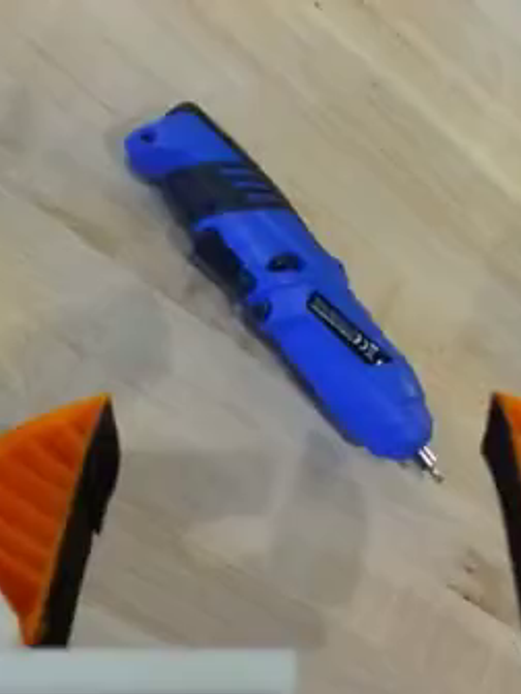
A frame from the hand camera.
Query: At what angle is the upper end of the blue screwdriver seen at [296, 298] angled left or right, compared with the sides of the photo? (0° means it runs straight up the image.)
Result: 37° left
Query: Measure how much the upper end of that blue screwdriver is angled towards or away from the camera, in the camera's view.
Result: 2° towards
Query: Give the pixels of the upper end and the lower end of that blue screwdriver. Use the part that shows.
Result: [155, 111] and [432, 479]
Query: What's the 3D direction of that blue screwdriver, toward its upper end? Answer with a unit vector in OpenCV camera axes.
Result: x=-0.61, y=-0.79, z=-0.06
